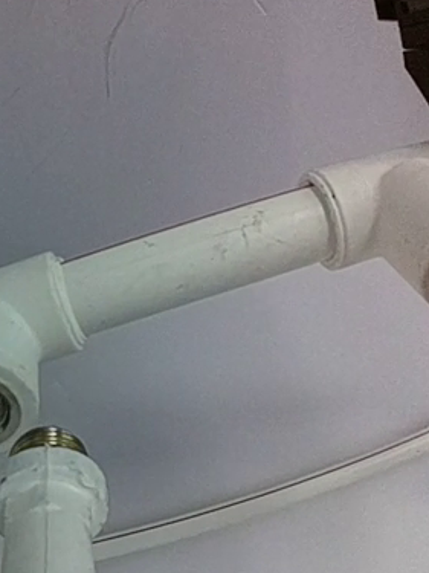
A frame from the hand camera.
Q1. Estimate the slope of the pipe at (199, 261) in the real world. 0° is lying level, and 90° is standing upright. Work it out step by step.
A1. Ends: right (327, 219); left (71, 304)
Axis, left to right (right, down, forward): x=0.93, y=-0.31, z=0.19
Up: x=0.94, y=-0.30, z=0.15
Result: 87 degrees

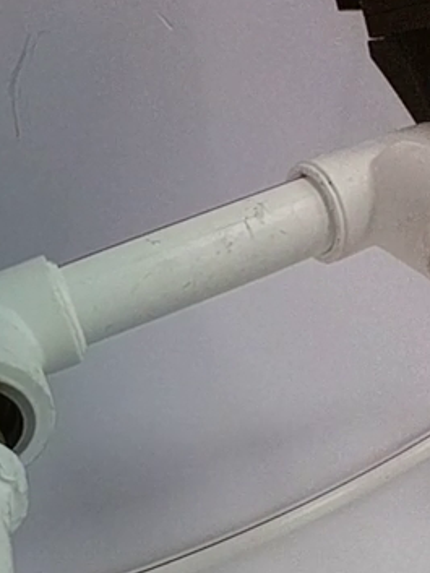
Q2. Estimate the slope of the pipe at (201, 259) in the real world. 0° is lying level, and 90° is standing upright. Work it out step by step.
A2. Ends: right (326, 206); left (75, 310)
Axis, left to right (right, down, forward): x=0.85, y=-0.36, z=0.40
Up: x=0.87, y=-0.41, z=0.27
Result: 82 degrees

